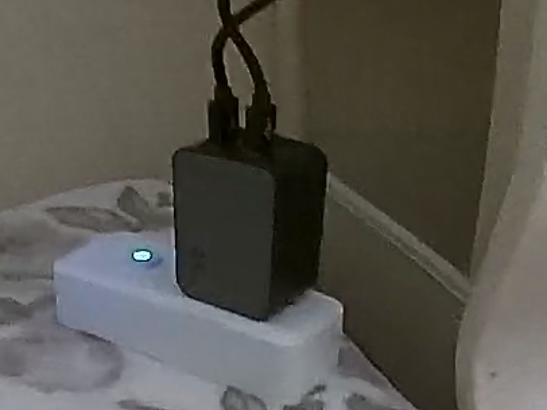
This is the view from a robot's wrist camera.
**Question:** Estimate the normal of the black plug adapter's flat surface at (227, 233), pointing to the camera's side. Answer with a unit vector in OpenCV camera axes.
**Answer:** [-0.46, 0.32, -0.83]

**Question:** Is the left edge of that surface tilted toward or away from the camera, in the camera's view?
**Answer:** away

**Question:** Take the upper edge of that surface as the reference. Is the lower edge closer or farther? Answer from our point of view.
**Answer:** farther

